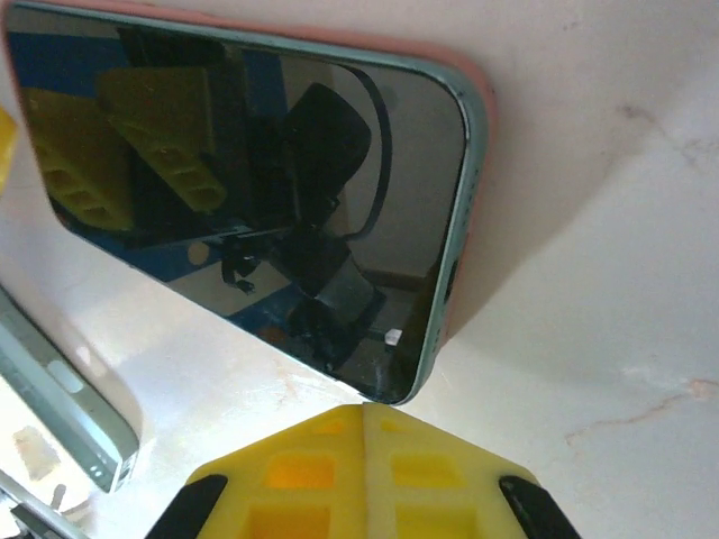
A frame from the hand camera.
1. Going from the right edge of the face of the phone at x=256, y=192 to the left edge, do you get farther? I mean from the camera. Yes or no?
yes
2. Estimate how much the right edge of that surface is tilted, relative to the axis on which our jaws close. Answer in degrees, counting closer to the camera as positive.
29
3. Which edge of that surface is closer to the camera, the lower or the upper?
the upper edge
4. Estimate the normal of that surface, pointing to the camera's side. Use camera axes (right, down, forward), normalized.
[-0.49, 0.36, -0.79]
